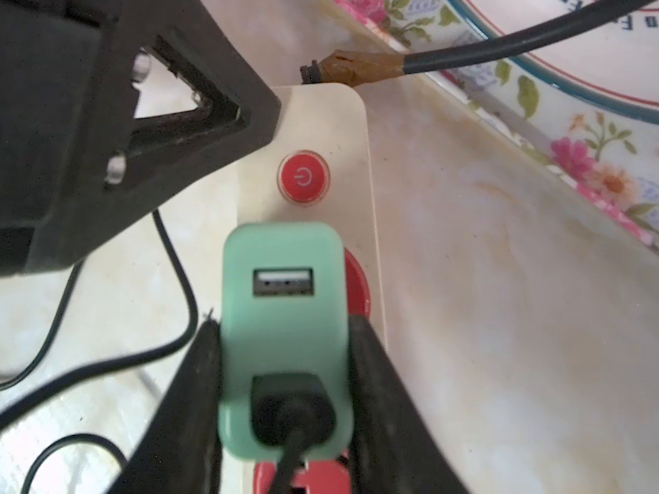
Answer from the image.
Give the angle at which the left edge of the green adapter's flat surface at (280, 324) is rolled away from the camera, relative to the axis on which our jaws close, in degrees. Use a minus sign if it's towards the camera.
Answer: 3
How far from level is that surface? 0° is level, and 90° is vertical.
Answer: 9 deg
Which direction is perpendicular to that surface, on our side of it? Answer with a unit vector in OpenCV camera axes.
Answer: x=0.05, y=-0.14, z=-0.99
